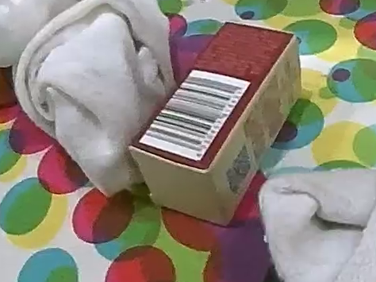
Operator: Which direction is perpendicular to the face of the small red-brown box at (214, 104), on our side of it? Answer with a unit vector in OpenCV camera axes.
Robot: [-0.23, -0.63, -0.74]
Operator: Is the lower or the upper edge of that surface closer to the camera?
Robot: The lower edge.
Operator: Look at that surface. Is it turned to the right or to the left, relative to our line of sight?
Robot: To the left.
